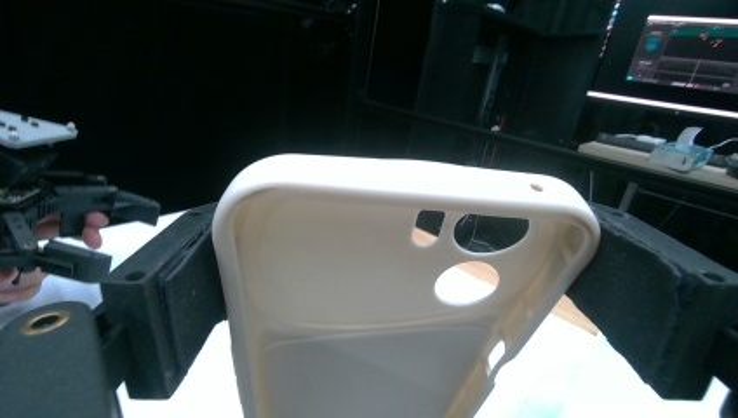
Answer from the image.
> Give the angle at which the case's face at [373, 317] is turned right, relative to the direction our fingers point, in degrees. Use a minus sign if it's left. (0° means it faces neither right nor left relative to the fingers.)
7
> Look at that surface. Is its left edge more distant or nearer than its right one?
Nearer
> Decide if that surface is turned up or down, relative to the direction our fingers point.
Down
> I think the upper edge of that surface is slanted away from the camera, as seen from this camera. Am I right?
No
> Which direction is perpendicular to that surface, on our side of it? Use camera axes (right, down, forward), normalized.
x=0.12, y=0.48, z=-0.87
